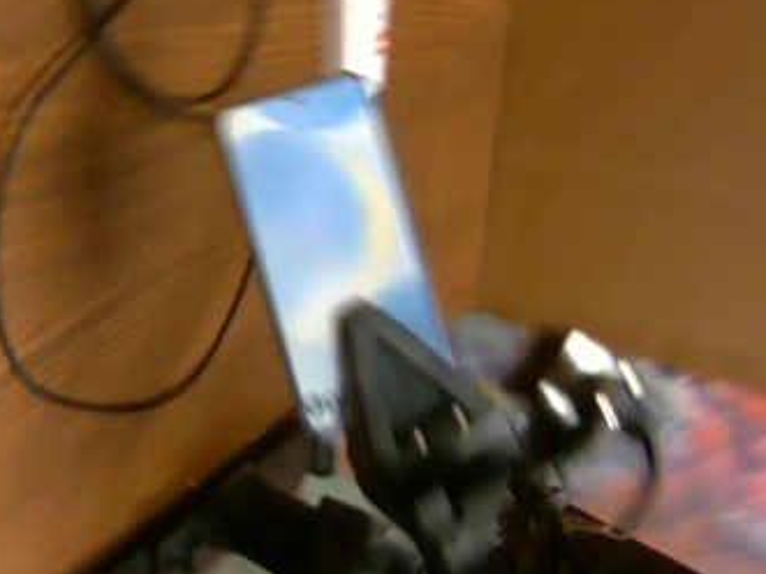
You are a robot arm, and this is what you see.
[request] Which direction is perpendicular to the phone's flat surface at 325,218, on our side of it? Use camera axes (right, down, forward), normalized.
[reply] x=0.33, y=0.09, z=-0.94
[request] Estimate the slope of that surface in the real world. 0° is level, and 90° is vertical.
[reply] 46 deg
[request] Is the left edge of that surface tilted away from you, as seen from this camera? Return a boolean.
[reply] false
